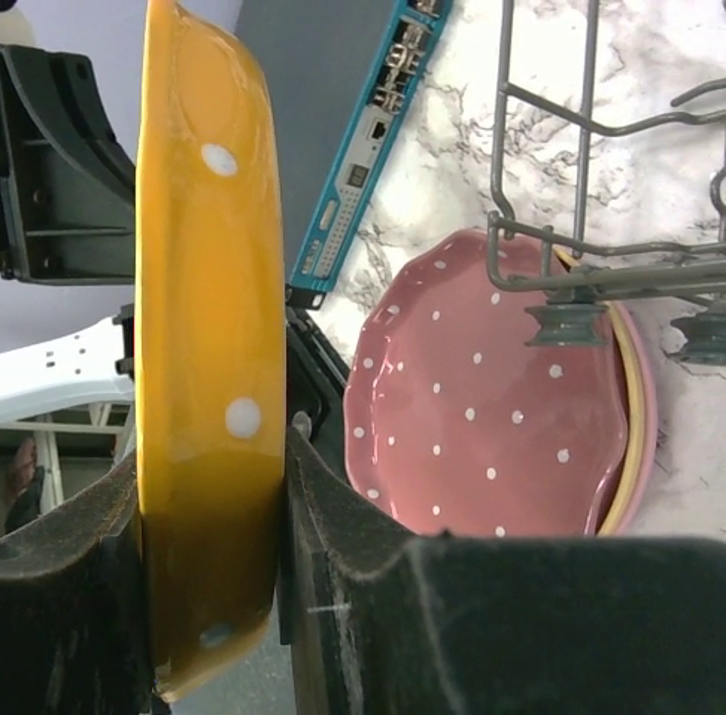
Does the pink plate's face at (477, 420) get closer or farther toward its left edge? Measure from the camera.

farther

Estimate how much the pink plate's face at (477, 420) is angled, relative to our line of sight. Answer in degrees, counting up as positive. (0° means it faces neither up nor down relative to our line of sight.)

4

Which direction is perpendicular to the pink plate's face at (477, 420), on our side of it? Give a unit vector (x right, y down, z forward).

x=-0.81, y=-0.12, z=-0.58

